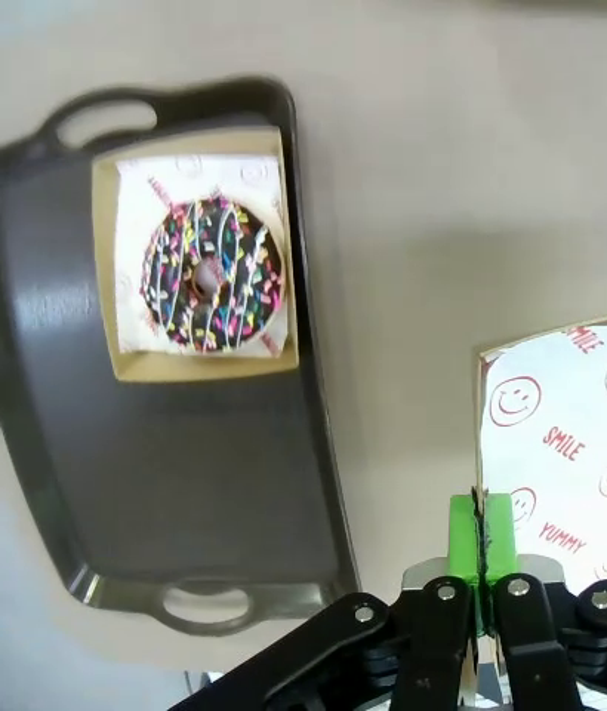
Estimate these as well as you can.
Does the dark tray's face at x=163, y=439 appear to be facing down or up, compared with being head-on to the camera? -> down
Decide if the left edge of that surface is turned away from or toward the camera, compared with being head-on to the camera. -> away
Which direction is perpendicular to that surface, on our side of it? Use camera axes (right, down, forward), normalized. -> x=-0.18, y=0.26, z=-0.95
